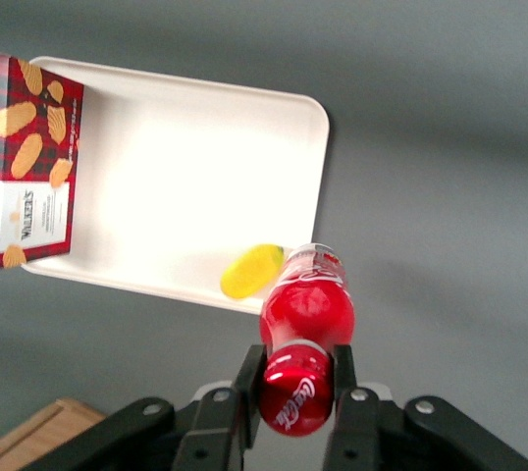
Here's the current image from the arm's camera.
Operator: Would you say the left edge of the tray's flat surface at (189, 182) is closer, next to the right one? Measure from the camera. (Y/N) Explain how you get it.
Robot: Normal (right, down, forward): (-0.18, 0.12, -0.98)
Result: N
